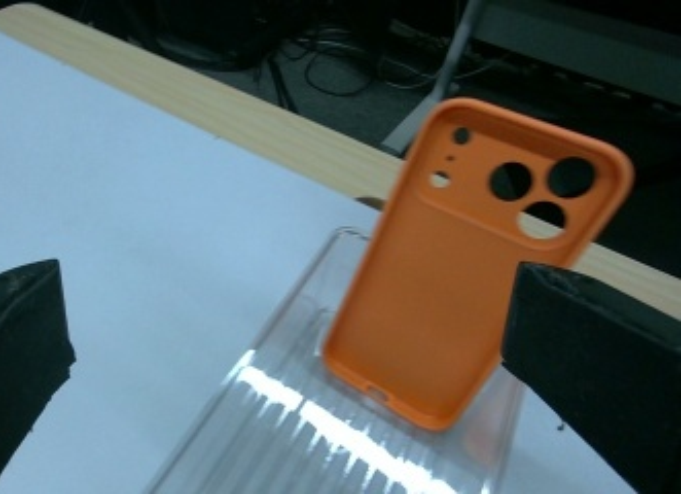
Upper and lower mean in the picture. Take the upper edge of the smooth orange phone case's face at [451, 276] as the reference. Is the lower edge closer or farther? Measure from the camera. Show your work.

Normal (right, down, forward): (-0.34, 0.37, -0.86)
Result: farther

